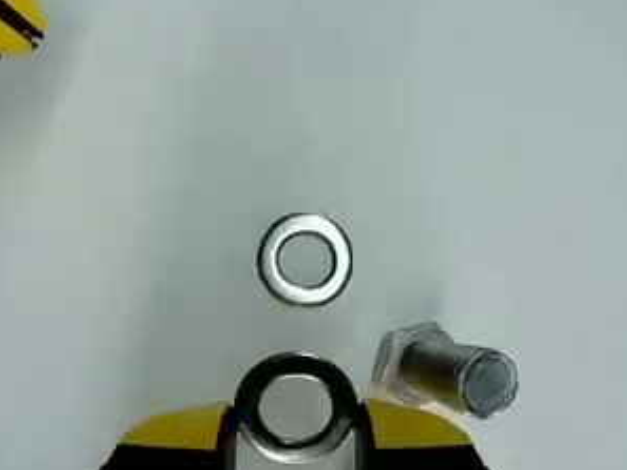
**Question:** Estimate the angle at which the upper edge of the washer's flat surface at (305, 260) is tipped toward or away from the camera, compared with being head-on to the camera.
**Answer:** away from the camera by 8°

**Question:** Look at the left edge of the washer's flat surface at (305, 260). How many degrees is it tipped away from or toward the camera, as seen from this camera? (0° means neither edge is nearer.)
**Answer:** toward the camera by 2°

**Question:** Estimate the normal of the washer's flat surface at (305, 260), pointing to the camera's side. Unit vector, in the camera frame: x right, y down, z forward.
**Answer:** (0.05, -0.19, -0.98)

